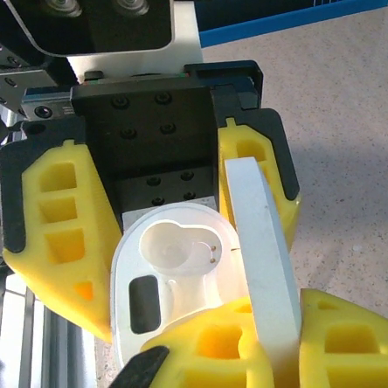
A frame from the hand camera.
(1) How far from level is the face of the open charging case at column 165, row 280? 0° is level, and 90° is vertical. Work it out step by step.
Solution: Normal (right, down, forward): x=-0.10, y=-0.44, z=-0.89
Up: x=-0.22, y=-0.57, z=-0.79
Result: 12 degrees
